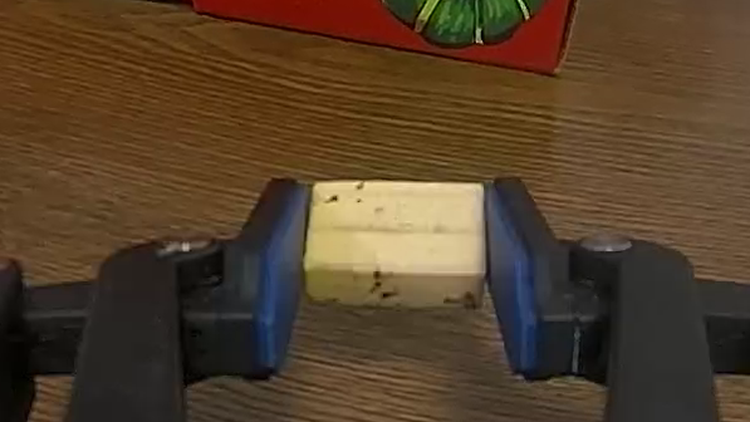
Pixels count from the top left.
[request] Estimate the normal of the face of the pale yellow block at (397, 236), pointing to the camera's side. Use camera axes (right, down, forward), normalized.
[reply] (0.05, -0.72, -0.70)
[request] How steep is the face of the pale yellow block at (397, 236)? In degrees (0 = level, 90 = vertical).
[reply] 6 degrees.
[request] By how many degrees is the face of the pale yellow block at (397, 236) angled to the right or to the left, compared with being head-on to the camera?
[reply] 5 degrees to the right.
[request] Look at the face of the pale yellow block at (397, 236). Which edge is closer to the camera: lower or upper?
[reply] The lower edge.
